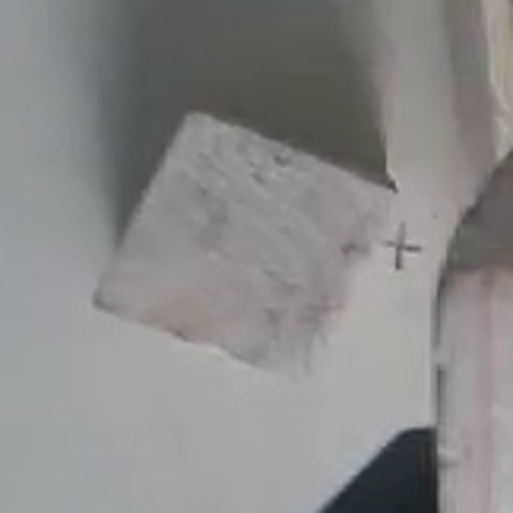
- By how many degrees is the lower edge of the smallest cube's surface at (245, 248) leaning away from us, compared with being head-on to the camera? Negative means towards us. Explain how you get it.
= Normal (right, down, forward): [-0.04, 0.11, -0.99]
Result: 6
